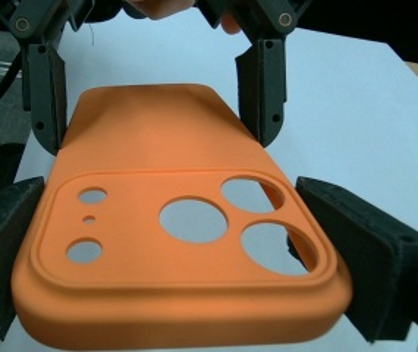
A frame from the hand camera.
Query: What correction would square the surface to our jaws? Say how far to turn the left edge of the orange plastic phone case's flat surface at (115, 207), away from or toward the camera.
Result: 0°
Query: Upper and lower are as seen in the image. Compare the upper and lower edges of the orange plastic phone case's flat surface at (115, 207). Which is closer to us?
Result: lower
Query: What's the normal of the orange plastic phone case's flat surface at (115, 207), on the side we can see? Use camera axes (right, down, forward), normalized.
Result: (0.13, -0.81, -0.57)
